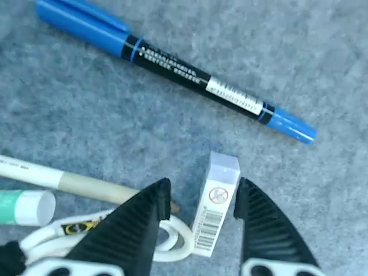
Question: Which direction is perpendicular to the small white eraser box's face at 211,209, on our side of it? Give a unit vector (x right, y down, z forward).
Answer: [-0.05, 0.39, -0.92]

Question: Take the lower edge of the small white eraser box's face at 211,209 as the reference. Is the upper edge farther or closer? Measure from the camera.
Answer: Closer

